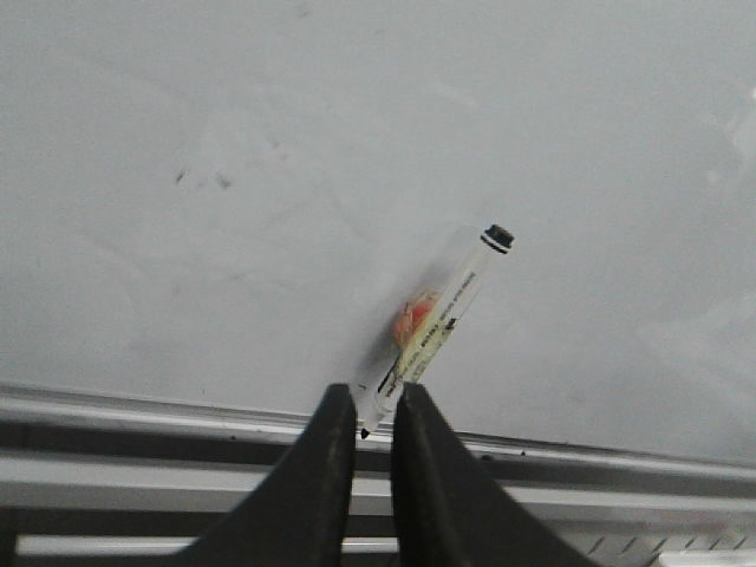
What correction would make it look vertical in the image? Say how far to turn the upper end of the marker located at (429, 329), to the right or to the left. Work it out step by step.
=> Ends: upper (499, 226); lower (357, 434)
Result: Turn it 34 degrees to the left.
